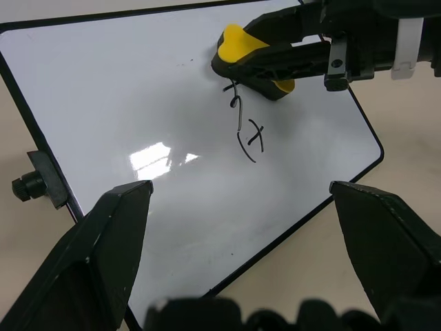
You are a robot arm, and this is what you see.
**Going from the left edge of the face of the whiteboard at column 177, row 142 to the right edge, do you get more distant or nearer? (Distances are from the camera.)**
More distant

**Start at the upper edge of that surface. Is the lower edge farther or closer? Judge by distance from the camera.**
Closer

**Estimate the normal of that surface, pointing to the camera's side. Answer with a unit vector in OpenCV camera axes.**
[0.43, -0.25, -0.87]

